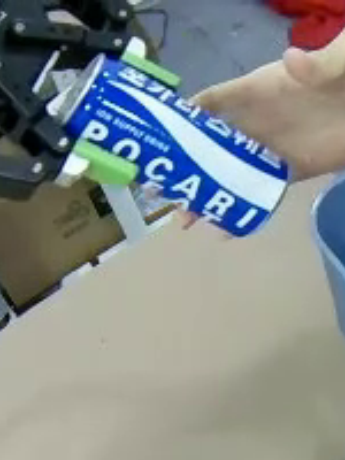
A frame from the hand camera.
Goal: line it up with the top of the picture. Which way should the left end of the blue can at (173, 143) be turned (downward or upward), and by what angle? Turn it 33 degrees down
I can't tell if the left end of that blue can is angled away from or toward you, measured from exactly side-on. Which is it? Toward
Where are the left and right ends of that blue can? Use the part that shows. (73, 79) and (273, 210)
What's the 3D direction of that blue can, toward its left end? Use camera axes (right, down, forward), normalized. [-0.80, -0.50, -0.34]
